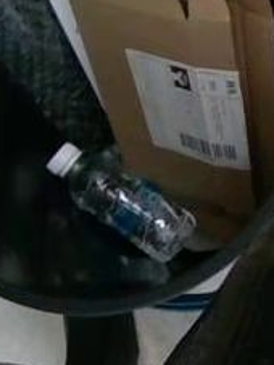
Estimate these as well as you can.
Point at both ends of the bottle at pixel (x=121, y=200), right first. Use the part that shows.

(x=182, y=247) and (x=57, y=151)

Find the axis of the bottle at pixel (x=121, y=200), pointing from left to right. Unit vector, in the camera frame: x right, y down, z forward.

[0.70, 0.56, -0.43]

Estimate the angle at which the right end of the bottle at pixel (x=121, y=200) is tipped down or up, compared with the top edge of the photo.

38 deg down.

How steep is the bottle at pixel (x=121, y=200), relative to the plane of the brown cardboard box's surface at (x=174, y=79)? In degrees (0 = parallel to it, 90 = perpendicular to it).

15 deg.

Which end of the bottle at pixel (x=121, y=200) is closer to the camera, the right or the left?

The right end.

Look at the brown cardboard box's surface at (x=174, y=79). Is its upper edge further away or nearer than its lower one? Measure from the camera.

Nearer.

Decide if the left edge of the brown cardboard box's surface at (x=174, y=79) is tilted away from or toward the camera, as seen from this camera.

Away from the camera.

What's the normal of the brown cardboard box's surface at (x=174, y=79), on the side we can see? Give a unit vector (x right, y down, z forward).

[-0.51, 0.67, -0.54]

